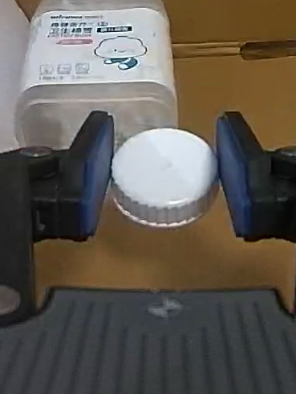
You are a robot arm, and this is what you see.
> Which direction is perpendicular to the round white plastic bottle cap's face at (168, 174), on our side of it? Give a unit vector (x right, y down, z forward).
[-0.03, -0.47, -0.88]
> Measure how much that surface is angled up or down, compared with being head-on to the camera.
Up by 30°
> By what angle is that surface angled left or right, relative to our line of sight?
0°
